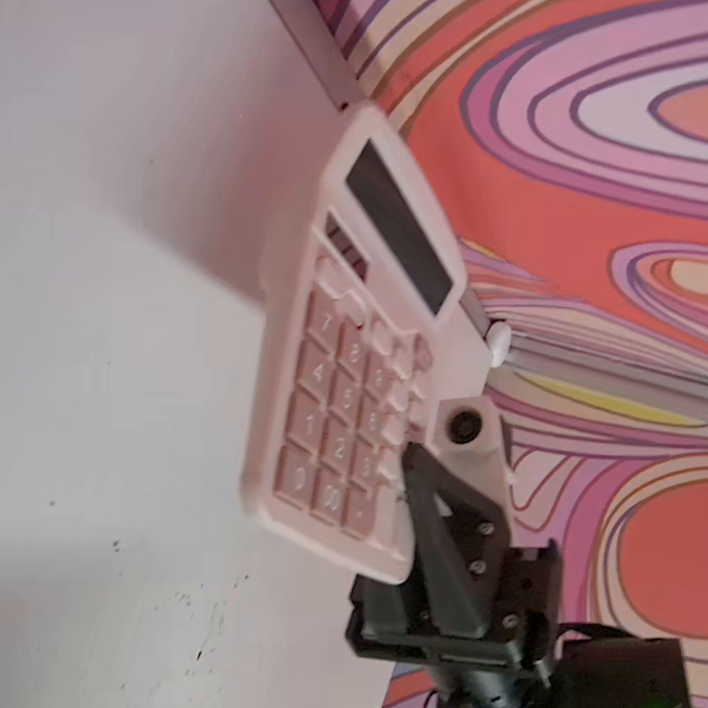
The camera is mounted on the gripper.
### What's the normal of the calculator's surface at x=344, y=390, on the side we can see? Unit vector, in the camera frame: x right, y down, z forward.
(0.87, -0.03, -0.50)

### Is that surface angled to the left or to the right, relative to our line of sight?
right

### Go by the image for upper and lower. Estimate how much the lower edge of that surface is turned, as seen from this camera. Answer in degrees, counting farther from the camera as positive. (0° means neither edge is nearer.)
0

